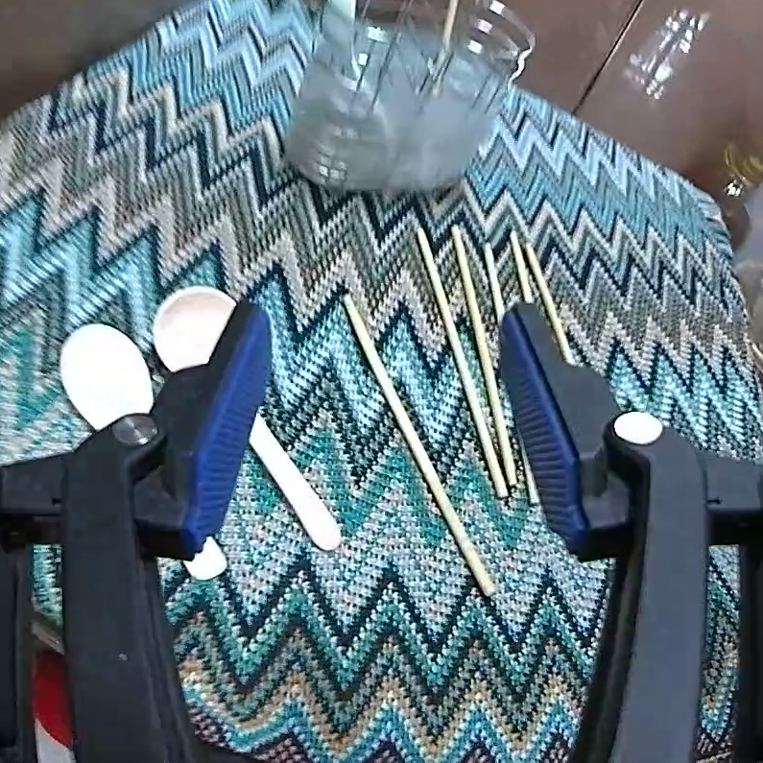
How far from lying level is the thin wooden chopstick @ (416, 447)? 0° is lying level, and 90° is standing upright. 1 degree
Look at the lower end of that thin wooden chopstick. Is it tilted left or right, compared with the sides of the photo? right
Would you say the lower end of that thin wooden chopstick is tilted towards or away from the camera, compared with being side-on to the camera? towards
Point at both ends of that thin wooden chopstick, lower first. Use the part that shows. (492, 595) and (344, 295)
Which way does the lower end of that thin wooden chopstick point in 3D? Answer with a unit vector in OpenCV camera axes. (0.39, 0.86, -0.33)
